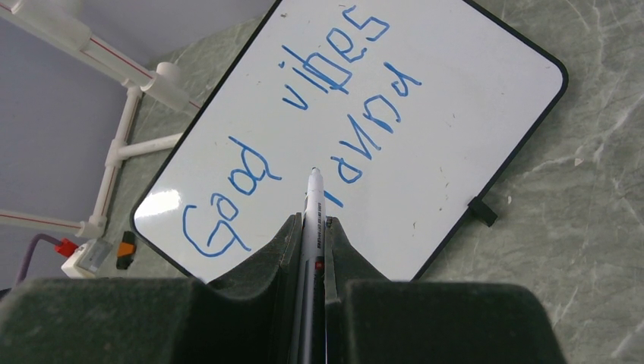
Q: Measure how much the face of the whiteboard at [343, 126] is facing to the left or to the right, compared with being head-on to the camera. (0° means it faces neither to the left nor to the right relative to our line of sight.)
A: to the left by 2°
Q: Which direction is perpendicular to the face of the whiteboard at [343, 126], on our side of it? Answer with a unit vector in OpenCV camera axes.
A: [-0.11, 0.03, -0.99]
